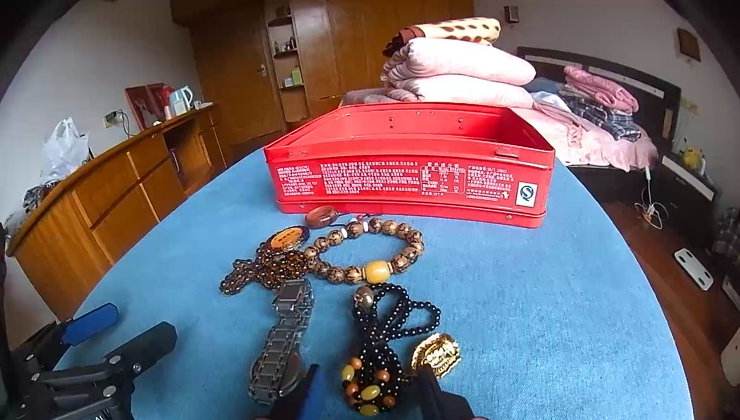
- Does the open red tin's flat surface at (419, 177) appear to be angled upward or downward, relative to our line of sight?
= downward
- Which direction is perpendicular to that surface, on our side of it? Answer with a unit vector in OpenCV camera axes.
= (-0.26, 0.47, -0.84)
